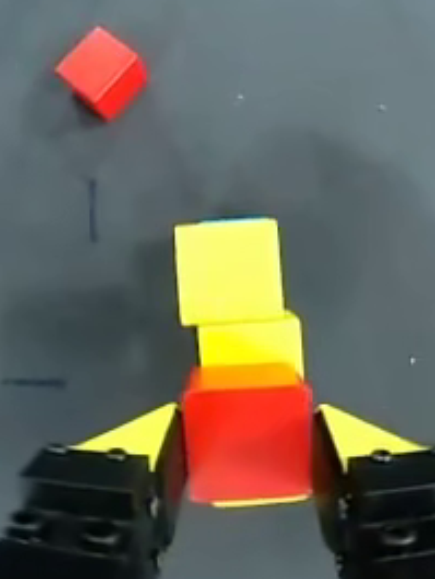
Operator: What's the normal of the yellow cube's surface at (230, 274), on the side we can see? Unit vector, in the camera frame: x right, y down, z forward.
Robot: (-0.03, 0.03, -1.00)
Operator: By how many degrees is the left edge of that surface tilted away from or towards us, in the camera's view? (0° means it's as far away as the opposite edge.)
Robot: 0°
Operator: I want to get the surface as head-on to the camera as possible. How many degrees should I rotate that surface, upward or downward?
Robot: 0°
